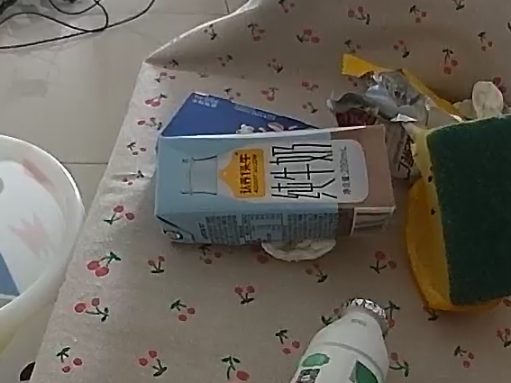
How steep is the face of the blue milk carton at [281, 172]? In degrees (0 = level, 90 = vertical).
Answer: 27°
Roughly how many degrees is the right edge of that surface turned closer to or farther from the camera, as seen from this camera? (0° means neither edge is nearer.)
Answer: 0°
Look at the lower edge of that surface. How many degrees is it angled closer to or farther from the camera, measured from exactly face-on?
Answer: 26° closer to the camera
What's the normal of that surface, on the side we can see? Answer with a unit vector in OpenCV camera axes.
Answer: x=-0.05, y=-0.41, z=-0.91
